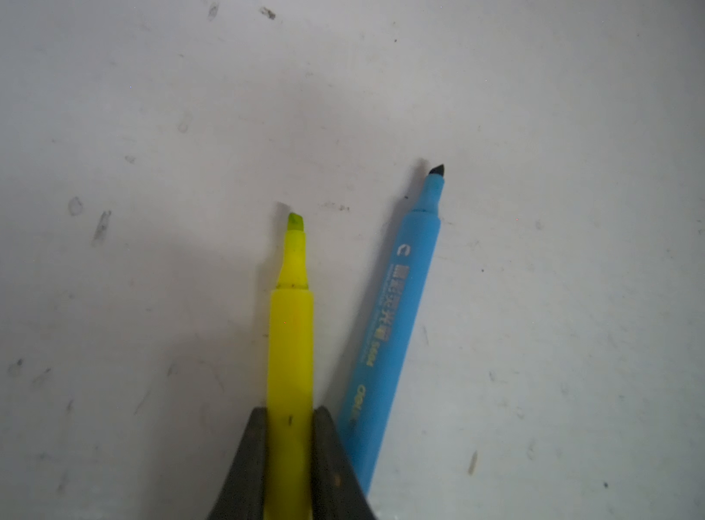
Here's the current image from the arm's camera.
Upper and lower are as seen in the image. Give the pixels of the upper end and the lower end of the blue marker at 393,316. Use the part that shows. 438,164 and 344,480
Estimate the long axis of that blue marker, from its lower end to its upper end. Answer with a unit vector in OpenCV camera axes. [0.33, -0.89, 0.31]
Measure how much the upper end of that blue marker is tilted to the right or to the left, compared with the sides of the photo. right by 17°
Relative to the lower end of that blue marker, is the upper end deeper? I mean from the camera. yes
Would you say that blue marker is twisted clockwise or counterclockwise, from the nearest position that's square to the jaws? CW
